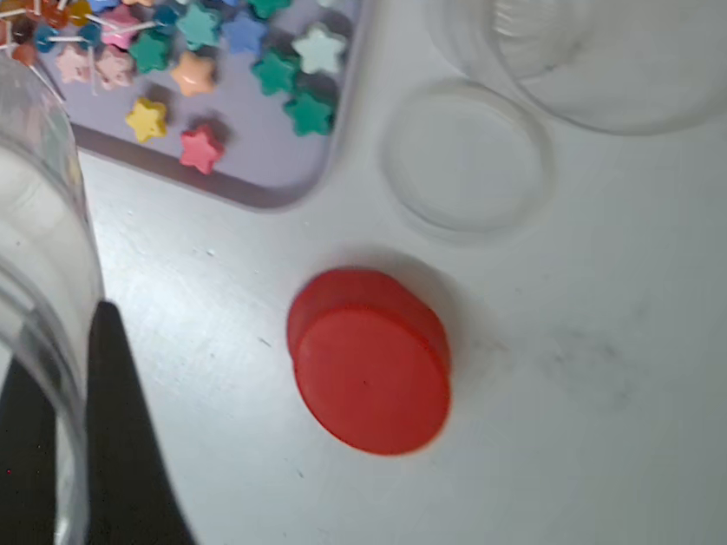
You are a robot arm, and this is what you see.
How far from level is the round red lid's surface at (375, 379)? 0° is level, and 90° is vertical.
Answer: 6°.
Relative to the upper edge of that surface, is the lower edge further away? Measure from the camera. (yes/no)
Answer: Yes.
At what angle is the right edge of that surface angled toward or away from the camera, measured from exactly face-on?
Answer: Away from the camera by 7°.
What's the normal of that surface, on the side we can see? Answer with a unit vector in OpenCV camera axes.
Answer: [0.12, 0.42, -0.90]
